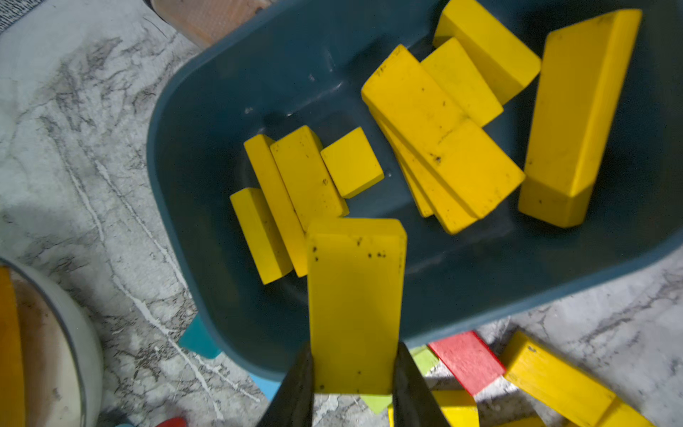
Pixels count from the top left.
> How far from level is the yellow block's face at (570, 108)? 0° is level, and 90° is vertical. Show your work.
Normal (right, down, forward): [-0.94, 0.15, -0.29]
Up: [-0.19, 0.06, -0.98]
Result: 62 degrees
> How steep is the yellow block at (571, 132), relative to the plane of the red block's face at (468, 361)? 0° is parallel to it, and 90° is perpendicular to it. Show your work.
Ends: upper (598, 15); lower (550, 224)
Axis, lower to upper (right, down, forward): [-0.07, -0.95, -0.32]
Other normal: [-0.12, 0.08, -0.99]
Result: 15 degrees
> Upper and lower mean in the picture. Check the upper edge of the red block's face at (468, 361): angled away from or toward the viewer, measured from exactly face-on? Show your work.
Normal (right, down, forward): [-0.12, 0.08, -0.99]
Result: Toward
